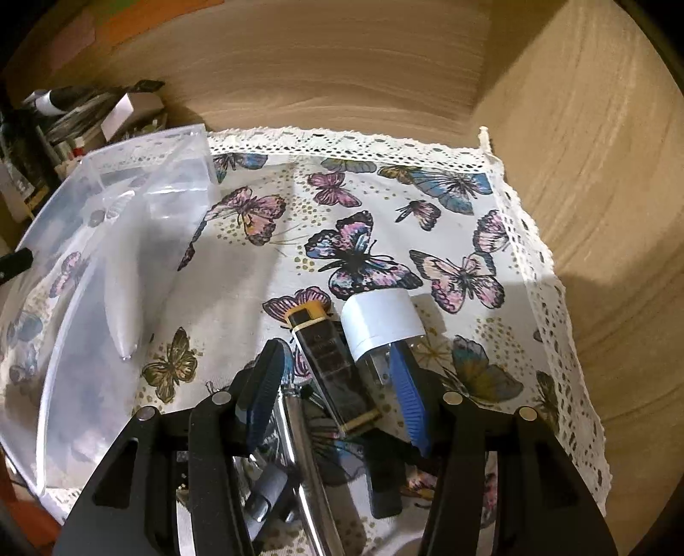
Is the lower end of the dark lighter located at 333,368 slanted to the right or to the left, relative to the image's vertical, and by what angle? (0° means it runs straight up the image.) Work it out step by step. Ends: lower 365,431; upper 302,303
Result: 26° right.
